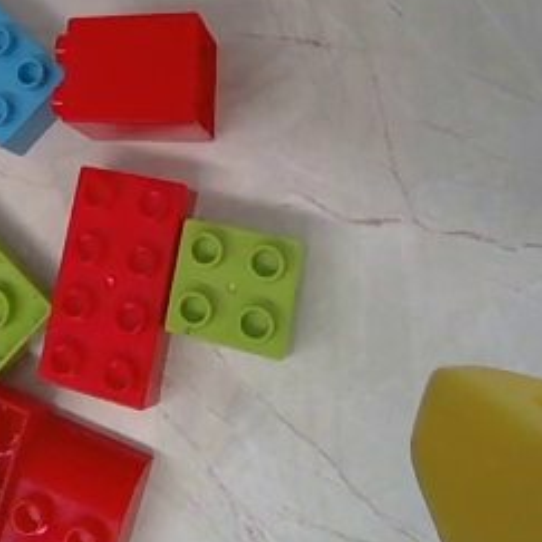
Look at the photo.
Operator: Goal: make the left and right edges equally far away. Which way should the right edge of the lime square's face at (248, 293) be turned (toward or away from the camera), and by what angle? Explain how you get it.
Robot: Normal (right, down, forward): x=-0.11, y=-0.05, z=-0.99
Result: Turn it 8 deg away from the camera.
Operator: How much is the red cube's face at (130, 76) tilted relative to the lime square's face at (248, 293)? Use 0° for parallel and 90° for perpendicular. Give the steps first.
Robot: Normal (right, down, forward): x=-0.11, y=-0.04, z=-0.99
Other normal: x=-0.11, y=-0.05, z=-0.99
Result: 1 deg.
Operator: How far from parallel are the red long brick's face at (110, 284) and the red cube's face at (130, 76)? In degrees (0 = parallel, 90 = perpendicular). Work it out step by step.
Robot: Normal (right, down, forward): x=-0.09, y=-0.05, z=-0.99
Other normal: x=-0.11, y=-0.04, z=-0.99
Result: 1 deg.
